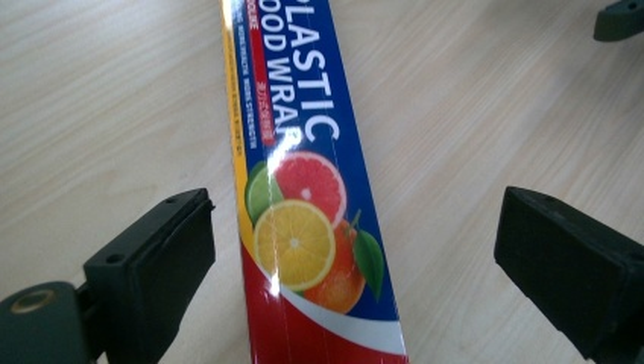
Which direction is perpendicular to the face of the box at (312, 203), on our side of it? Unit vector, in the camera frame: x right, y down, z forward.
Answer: (0.17, -0.32, -0.93)
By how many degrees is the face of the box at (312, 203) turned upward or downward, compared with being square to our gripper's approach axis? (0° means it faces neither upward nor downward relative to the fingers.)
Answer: 37 deg up
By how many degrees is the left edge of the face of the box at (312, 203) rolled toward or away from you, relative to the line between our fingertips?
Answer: 10 deg toward
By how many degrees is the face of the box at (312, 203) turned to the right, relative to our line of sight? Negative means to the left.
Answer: 9
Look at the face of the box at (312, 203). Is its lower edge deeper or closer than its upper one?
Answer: closer
